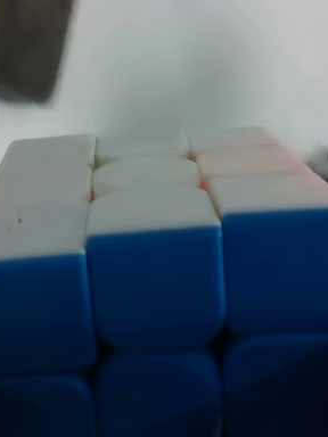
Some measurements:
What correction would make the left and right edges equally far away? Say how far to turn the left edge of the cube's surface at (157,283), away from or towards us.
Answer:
turn it away from us by 5°
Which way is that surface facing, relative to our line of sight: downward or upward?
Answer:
downward
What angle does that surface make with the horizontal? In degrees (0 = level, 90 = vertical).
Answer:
40°
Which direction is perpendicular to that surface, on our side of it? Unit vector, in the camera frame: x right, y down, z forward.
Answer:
[0.08, 0.34, -0.94]
